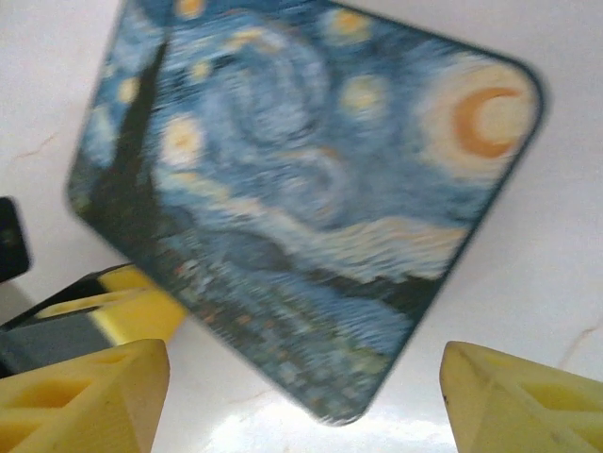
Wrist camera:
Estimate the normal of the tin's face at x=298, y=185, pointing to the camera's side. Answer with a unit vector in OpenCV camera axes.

[-0.42, 0.03, -0.91]

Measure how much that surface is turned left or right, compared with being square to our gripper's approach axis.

left by 27°

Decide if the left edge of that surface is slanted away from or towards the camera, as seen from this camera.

away from the camera

